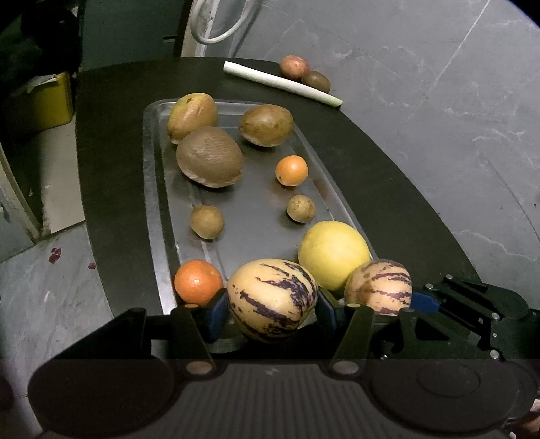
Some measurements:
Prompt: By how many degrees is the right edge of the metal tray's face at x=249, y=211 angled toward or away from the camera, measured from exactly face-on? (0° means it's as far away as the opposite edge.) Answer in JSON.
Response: {"direction": "away", "degrees": 20}

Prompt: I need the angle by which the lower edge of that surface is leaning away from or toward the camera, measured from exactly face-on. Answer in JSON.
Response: {"direction": "toward", "degrees": 38}

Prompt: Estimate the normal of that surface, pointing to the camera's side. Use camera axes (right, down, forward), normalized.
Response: [0.34, -0.56, -0.75]

